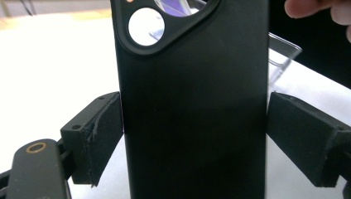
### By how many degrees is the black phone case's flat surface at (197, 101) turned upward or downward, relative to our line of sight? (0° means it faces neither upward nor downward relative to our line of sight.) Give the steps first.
Normal (right, down, forward): [0.02, 0.02, -1.00]
Result: 2° down

